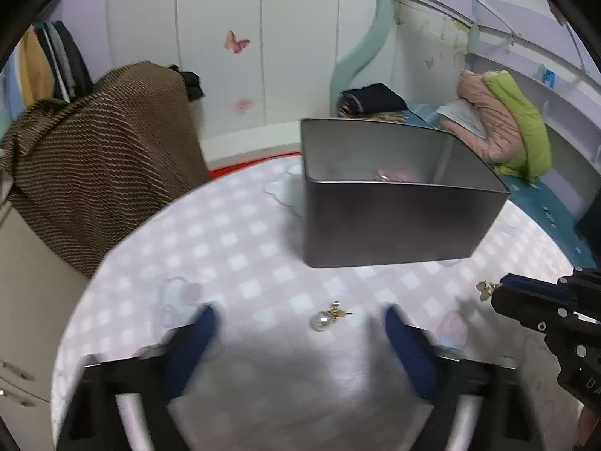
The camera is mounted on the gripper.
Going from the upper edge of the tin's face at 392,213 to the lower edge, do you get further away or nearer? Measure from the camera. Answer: further away
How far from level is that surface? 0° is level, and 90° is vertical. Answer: 90 degrees
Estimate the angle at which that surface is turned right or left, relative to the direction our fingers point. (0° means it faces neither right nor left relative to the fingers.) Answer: right by 1 degree
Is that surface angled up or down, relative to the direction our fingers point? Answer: down
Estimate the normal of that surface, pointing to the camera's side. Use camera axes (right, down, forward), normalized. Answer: x=0.03, y=0.70, z=-0.71
